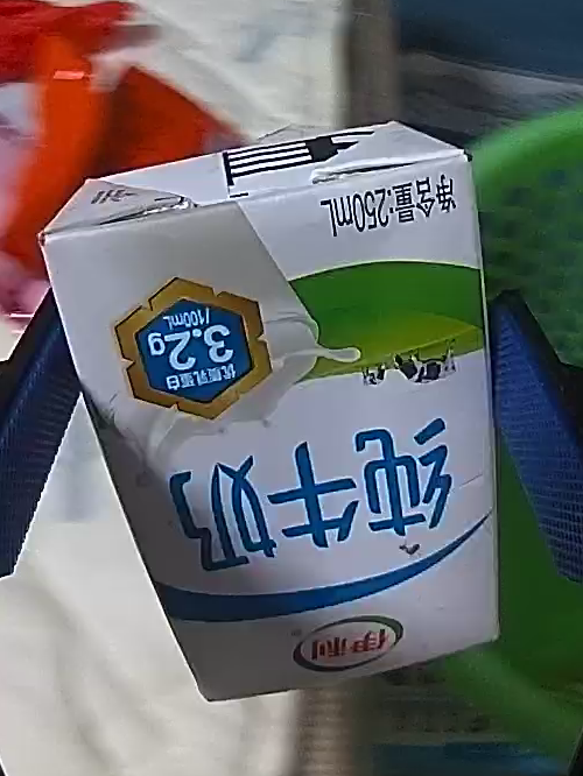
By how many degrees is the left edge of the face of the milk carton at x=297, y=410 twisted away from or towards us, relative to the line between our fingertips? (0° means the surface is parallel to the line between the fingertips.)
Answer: towards by 6°
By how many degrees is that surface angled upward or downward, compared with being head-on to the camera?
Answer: down by 28°
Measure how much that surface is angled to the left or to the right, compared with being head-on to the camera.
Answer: right by 8°
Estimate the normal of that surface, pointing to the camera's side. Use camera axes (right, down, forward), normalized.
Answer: (0.11, 0.44, -0.89)
